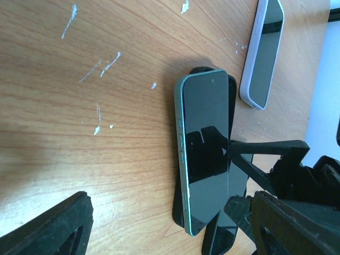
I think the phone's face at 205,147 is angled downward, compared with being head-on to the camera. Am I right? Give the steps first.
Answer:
Normal (right, down, forward): [0.75, 0.14, -0.65]
Result: yes
